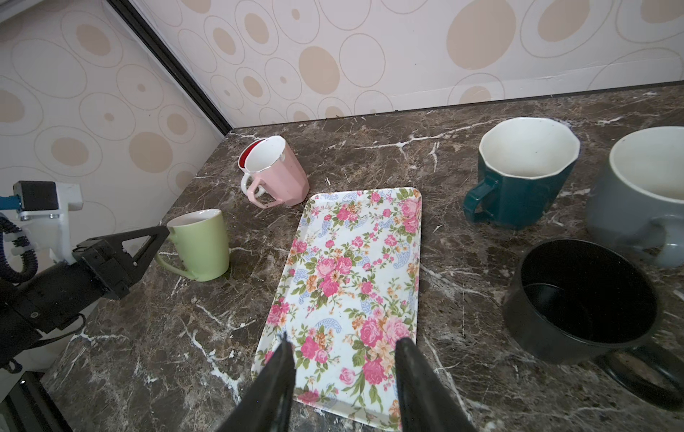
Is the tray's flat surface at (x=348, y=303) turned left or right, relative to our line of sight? left
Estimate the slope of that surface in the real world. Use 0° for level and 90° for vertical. 0 deg
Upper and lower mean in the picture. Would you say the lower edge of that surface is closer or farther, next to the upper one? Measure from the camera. closer
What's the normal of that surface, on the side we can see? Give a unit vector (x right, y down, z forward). (-0.36, -0.56, -0.75)
